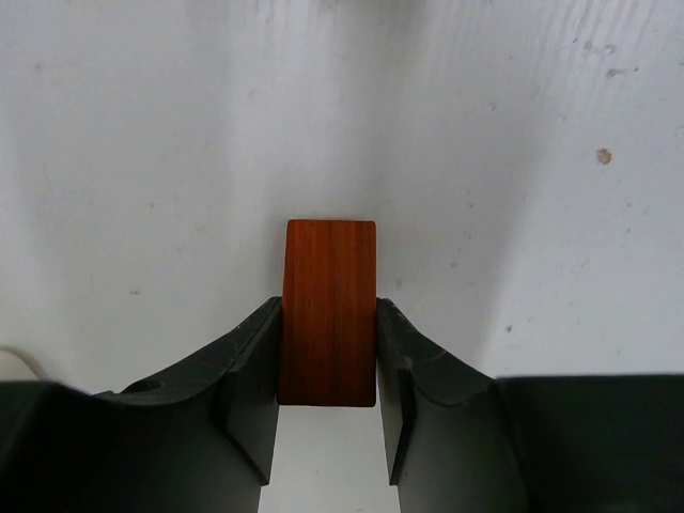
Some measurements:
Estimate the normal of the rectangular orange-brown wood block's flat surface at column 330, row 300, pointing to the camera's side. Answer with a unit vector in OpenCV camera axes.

[-0.05, -0.31, -0.95]

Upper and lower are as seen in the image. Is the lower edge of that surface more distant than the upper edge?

no

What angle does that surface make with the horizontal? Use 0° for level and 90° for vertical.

45°

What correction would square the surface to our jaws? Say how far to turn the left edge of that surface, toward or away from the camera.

turn it 2° toward the camera

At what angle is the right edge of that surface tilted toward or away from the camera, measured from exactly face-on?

4° toward

